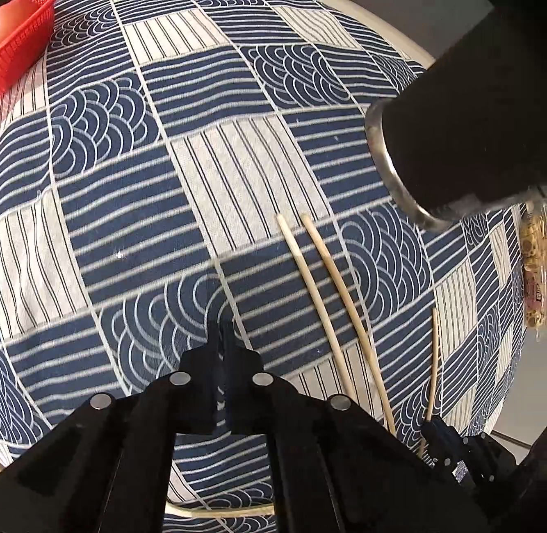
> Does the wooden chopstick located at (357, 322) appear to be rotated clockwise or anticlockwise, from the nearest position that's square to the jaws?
Anticlockwise
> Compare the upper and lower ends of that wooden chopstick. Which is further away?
Lower
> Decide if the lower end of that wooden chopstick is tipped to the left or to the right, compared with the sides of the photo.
Right
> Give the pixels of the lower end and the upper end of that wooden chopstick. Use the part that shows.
(394, 436) and (302, 213)
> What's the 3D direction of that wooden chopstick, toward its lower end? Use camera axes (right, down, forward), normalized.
x=0.49, y=0.86, z=0.14
